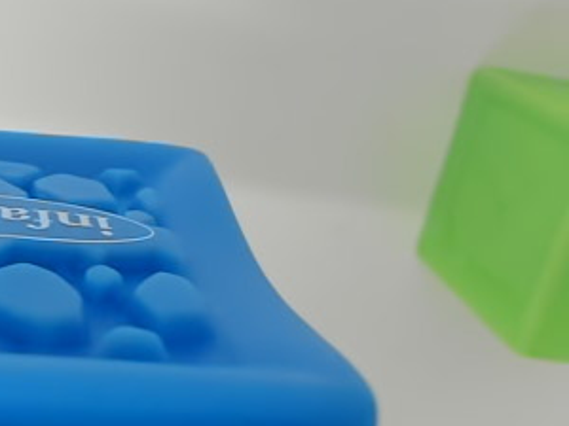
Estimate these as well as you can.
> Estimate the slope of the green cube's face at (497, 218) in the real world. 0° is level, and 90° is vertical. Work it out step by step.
Normal (right, down, forward): (-0.92, -0.12, -0.36)
Up: (0.28, 0.37, -0.88)
Result: 89 deg.
